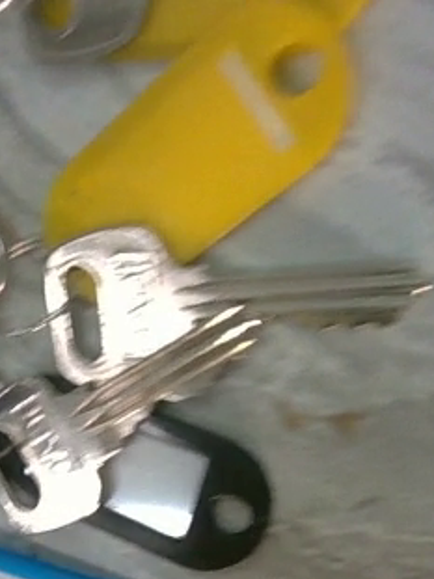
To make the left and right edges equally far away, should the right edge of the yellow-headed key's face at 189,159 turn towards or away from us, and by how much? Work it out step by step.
Normal (right, down, forward): (-0.25, 0.16, -0.95)
Result: turn it away from us by 17 degrees

